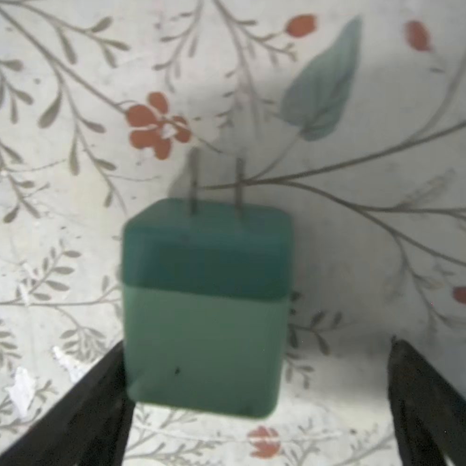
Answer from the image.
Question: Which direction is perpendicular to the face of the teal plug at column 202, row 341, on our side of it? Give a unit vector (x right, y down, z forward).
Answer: (-0.15, 0.35, -0.93)

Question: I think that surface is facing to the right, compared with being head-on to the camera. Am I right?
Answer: no

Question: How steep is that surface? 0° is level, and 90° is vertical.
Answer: 2 degrees

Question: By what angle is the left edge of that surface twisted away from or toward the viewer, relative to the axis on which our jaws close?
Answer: away by 4 degrees

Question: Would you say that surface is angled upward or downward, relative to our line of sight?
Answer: down

